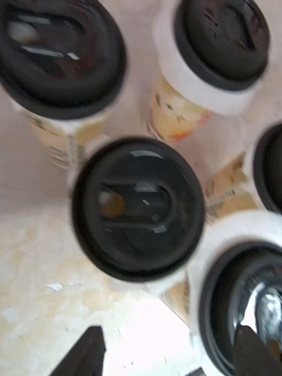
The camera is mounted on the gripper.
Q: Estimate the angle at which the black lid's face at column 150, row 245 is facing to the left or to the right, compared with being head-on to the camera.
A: Right by 17 deg.
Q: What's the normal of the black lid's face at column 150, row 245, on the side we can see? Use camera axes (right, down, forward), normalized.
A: x=0.25, y=-0.18, z=-0.95
